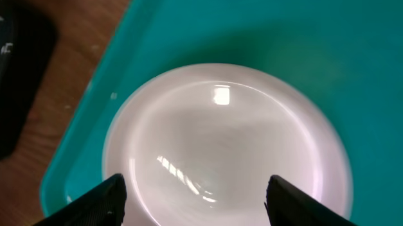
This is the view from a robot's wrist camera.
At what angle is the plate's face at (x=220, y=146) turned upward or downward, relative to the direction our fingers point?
14° up
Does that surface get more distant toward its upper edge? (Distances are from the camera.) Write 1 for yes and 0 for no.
0
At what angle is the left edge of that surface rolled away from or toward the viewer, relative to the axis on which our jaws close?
10° away
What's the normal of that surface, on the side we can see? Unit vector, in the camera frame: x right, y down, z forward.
x=-0.16, y=0.19, z=-0.97
